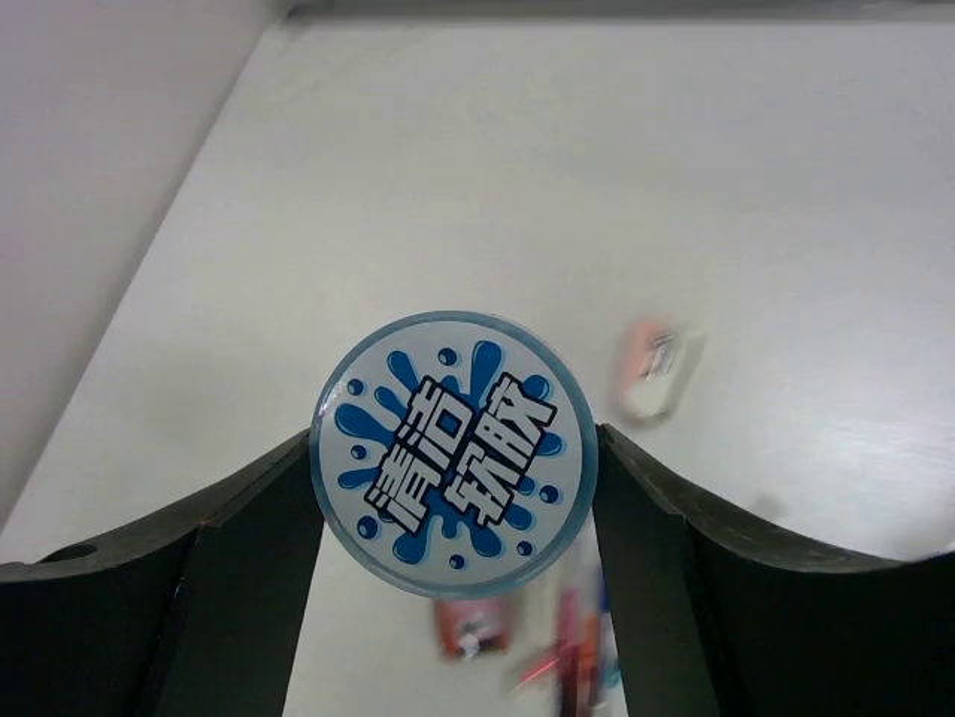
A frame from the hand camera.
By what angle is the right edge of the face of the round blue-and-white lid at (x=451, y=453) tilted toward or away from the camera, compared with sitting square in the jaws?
4° toward the camera

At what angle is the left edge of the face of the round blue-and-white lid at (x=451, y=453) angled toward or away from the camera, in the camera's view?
8° away from the camera

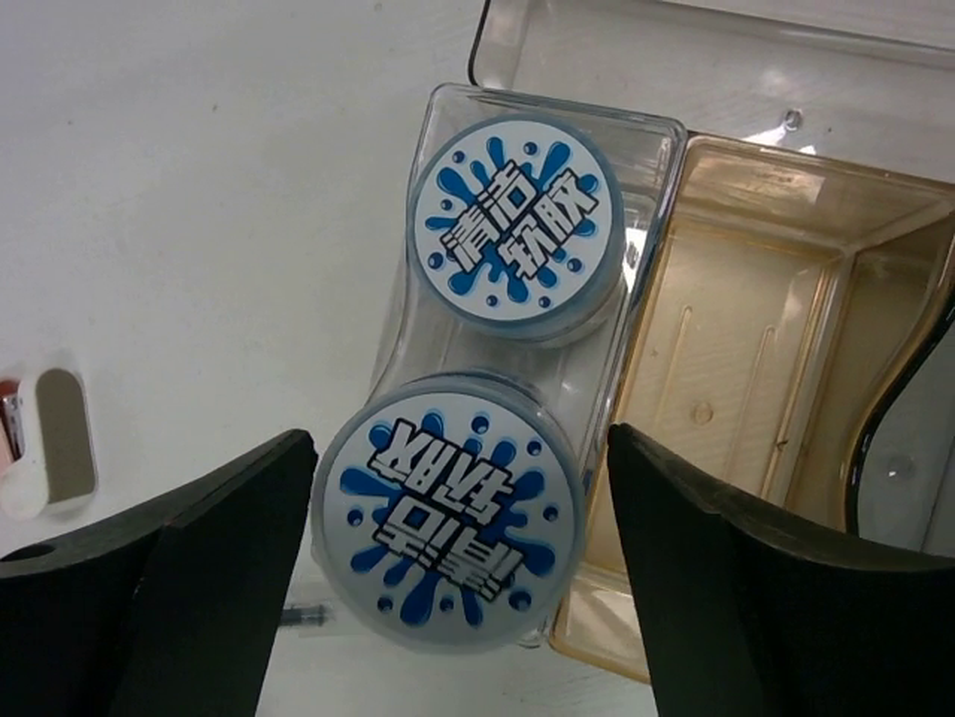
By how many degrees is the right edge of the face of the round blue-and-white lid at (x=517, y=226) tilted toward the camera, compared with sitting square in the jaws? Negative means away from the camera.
13

